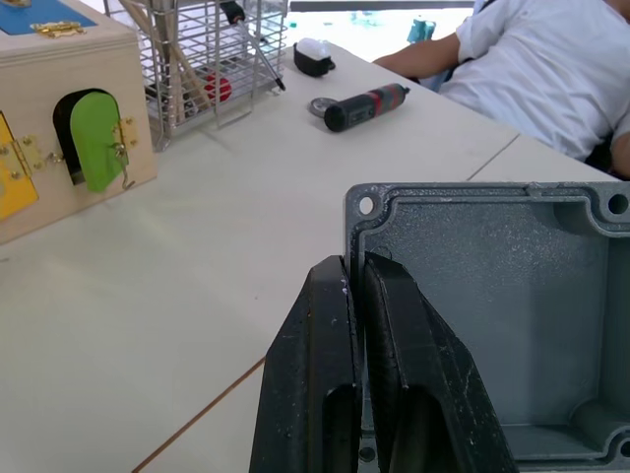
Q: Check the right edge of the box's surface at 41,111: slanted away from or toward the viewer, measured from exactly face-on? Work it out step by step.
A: Normal (right, down, forward): [0.79, 0.50, -0.36]
Result: Away
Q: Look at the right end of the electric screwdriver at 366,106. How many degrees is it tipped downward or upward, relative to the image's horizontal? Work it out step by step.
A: Ends: right 409,88; left 325,122
Result: Up by 22°
